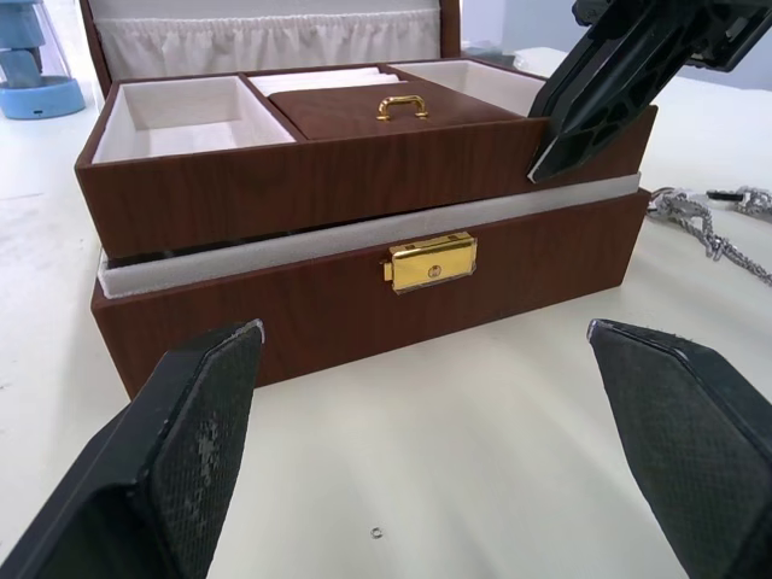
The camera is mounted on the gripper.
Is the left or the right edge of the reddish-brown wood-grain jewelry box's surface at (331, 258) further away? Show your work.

Normal (right, down, forward): x=0.36, y=0.41, z=-0.84
Result: the right edge

